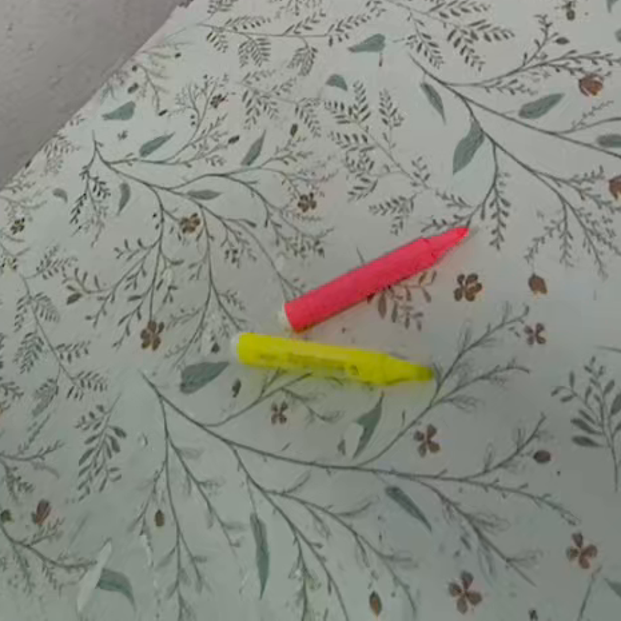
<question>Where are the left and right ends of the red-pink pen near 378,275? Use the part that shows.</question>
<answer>288,319 and 468,231</answer>
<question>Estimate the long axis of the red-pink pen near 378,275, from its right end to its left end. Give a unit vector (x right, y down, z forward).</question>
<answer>(-0.92, 0.38, 0.12)</answer>
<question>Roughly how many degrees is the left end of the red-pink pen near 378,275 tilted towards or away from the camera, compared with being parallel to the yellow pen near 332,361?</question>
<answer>19 deg towards the camera</answer>
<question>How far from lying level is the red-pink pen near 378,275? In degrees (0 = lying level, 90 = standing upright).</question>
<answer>2 deg</answer>
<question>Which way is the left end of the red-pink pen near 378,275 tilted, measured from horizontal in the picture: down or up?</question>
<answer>down</answer>
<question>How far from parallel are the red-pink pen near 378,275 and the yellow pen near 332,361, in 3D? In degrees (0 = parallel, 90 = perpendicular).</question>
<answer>32 deg</answer>
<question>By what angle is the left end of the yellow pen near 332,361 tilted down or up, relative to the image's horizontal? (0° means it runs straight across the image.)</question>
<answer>9 deg up</answer>
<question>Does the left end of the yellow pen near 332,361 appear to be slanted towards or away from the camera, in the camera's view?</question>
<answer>away from the camera</answer>
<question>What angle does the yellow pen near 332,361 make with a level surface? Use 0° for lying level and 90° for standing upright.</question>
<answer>2 deg</answer>
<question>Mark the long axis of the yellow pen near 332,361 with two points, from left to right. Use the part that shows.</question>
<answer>234,347 and 433,377</answer>
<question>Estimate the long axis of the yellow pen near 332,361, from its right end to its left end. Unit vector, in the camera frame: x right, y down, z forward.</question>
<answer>(-0.90, -0.07, 0.44)</answer>
